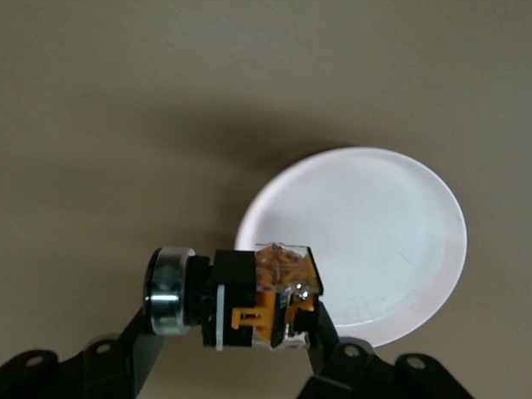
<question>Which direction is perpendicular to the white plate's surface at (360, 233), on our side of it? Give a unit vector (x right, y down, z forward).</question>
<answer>(0.01, 0.34, -0.94)</answer>
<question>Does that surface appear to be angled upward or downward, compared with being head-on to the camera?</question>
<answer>down</answer>
